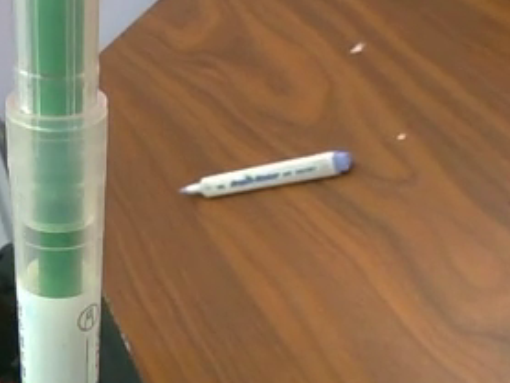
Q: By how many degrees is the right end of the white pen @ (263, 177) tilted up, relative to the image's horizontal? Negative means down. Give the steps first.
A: Ends: right (351, 160); left (180, 192)
Result: 11
